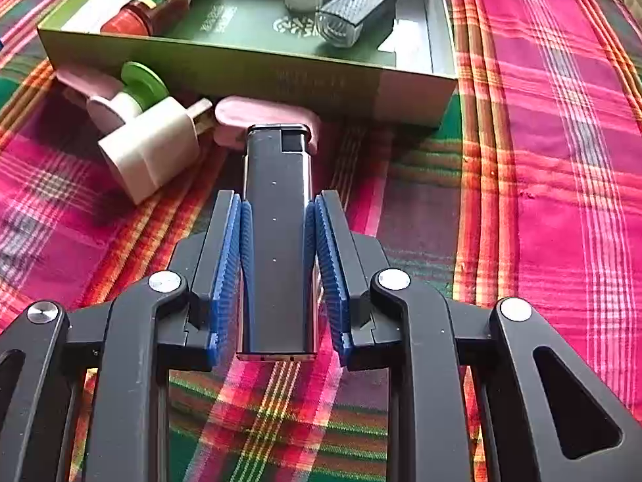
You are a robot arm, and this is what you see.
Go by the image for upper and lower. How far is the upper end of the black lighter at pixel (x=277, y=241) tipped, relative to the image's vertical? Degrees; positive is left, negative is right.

1

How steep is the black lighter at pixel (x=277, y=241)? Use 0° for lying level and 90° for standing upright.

5 degrees.

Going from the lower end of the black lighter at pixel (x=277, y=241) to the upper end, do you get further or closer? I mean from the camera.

Further.

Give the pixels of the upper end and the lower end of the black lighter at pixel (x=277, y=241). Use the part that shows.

(x=274, y=122) and (x=280, y=359)

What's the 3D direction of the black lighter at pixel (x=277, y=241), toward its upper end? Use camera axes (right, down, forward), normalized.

x=-0.08, y=-0.94, z=0.34

